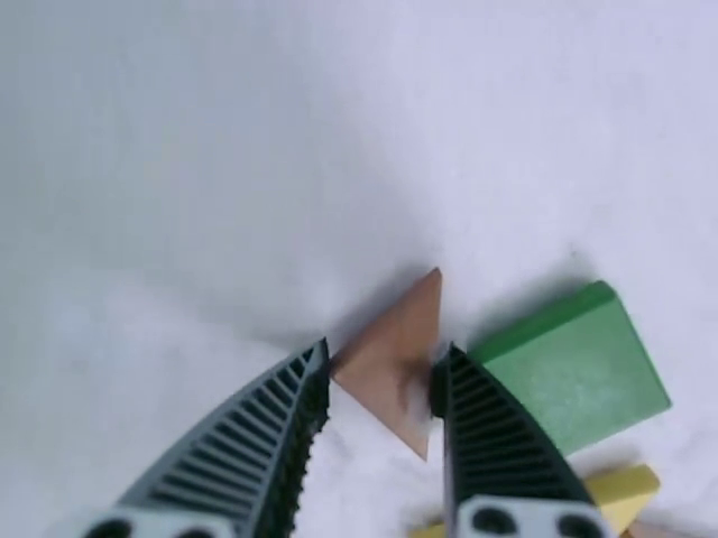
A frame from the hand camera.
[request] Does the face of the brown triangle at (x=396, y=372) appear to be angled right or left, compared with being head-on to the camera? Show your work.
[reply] Normal (right, down, forward): x=0.22, y=0.35, z=-0.91
Result: right
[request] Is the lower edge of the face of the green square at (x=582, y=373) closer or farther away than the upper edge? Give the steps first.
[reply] Normal (right, down, forward): x=0.00, y=0.39, z=-0.92
Result: farther away
